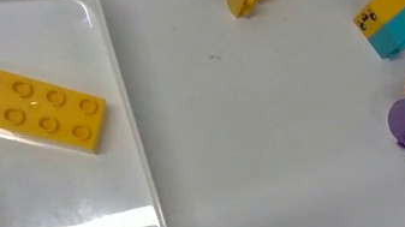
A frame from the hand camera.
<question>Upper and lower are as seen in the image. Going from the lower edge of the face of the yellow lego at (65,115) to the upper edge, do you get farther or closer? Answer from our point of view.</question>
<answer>farther</answer>
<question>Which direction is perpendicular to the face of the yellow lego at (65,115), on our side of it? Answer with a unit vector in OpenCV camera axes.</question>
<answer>[0.10, -0.25, -0.96]</answer>
